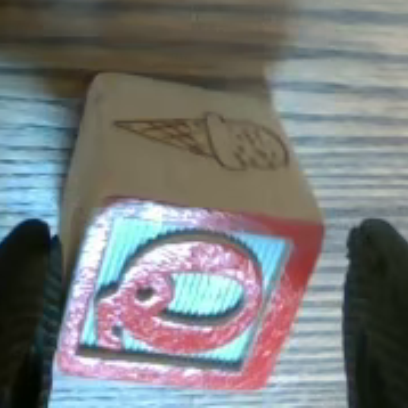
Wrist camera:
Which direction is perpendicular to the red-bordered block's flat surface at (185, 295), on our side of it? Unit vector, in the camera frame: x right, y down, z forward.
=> (0.13, 0.53, -0.84)
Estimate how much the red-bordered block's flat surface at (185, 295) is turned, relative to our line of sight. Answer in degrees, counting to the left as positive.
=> -8
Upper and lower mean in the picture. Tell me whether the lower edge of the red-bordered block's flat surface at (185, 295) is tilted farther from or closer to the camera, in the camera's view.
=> Farther
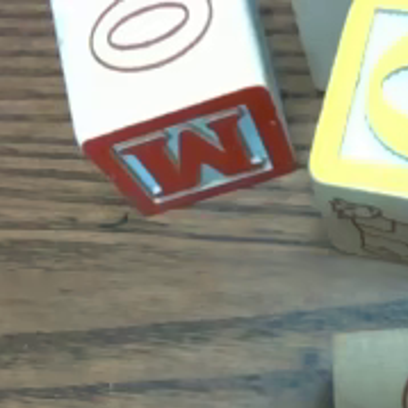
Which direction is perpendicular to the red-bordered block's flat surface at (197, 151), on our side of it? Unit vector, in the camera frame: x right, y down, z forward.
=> (0.19, 0.88, -0.45)
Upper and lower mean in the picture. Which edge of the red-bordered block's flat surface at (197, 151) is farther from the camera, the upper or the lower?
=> Lower
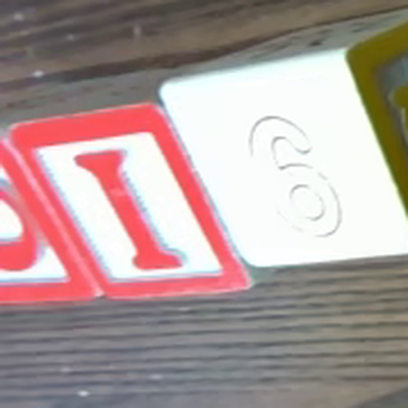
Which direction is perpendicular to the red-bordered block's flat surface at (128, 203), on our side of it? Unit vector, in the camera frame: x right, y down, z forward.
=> (-0.68, 0.43, -0.59)
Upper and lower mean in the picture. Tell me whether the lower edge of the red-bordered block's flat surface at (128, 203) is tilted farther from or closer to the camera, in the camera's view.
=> Farther
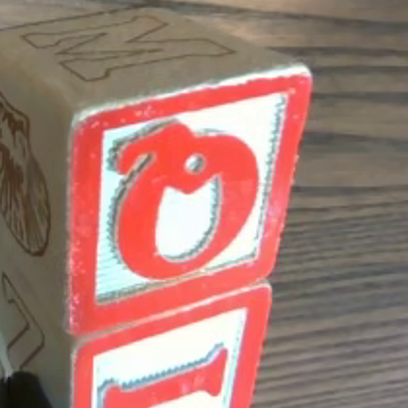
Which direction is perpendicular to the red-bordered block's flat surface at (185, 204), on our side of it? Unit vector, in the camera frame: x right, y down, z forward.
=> (0.58, 0.46, -0.67)
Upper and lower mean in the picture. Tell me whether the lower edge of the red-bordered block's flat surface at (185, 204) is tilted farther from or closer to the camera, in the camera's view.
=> Farther
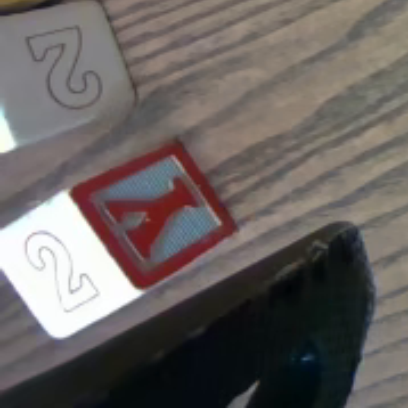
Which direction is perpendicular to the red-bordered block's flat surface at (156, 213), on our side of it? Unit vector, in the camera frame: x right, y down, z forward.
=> (0.54, -0.34, -0.77)
